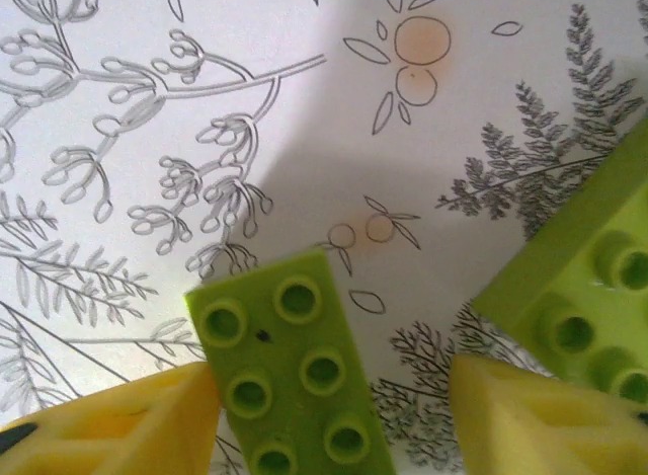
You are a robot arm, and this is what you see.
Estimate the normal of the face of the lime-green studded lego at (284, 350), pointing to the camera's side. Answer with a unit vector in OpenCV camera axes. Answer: [-0.03, 0.13, -0.99]
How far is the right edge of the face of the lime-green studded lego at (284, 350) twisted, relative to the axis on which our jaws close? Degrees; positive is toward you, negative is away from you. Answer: 0
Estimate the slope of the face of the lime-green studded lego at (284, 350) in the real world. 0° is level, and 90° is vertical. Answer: 3°
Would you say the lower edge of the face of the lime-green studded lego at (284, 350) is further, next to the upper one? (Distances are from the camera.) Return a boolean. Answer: true
